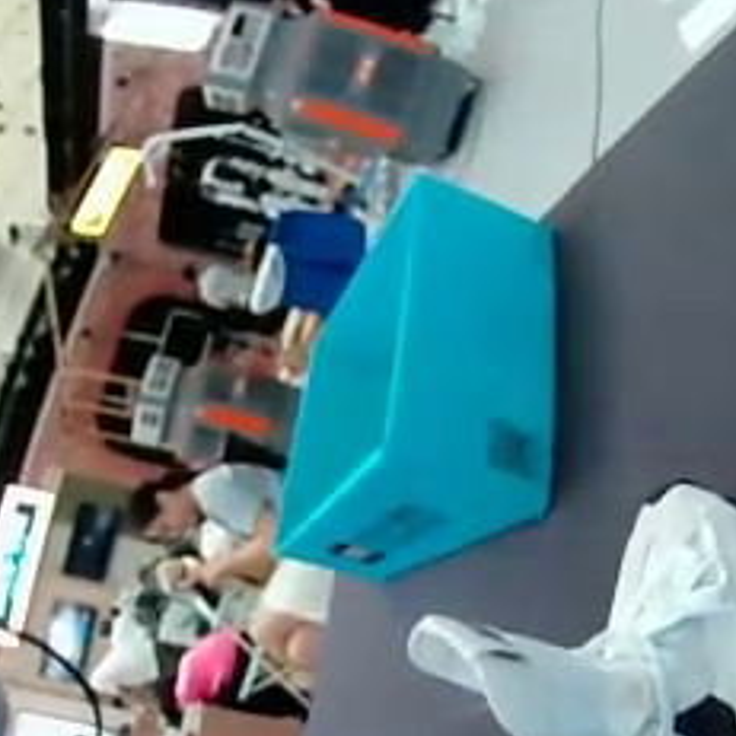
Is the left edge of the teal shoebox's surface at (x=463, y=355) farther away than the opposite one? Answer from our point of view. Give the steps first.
Normal (right, down, forward): [0.35, -0.45, -0.82]
Result: no
